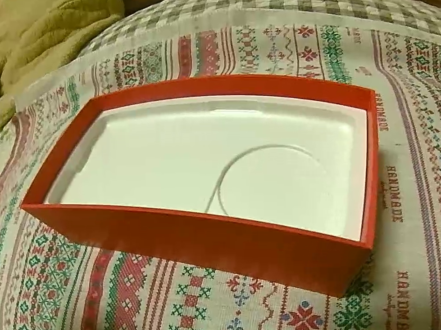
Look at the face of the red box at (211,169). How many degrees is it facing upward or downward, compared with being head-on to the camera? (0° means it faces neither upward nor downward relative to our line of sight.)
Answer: 39 degrees upward
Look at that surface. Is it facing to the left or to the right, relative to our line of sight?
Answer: to the left
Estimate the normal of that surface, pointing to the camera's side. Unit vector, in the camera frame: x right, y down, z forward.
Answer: [-0.24, -0.62, -0.75]
